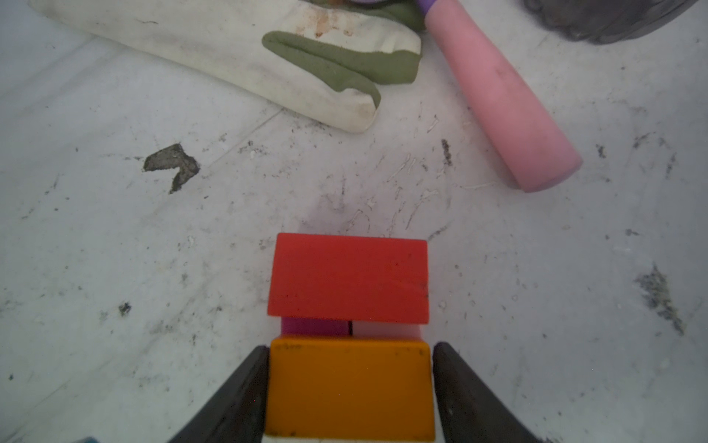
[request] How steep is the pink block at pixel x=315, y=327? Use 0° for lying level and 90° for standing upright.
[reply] 1 degree.
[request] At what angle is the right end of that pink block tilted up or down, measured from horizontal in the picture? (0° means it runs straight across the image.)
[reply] 2 degrees down.
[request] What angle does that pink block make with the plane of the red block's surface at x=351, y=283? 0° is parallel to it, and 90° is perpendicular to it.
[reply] 0 degrees.
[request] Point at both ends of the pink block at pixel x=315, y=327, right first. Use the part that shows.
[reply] x=348, y=328 and x=280, y=326
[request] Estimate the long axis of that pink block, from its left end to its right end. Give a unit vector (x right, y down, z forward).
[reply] x=1.00, y=0.03, z=0.00
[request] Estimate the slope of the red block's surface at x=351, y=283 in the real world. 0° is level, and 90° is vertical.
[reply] 0 degrees.
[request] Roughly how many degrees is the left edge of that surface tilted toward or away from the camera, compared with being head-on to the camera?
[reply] 1 degree away.
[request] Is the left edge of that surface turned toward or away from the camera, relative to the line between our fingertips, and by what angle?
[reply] 2 degrees away.
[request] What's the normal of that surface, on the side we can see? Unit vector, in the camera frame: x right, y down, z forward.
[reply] x=0.00, y=-0.23, z=-0.97
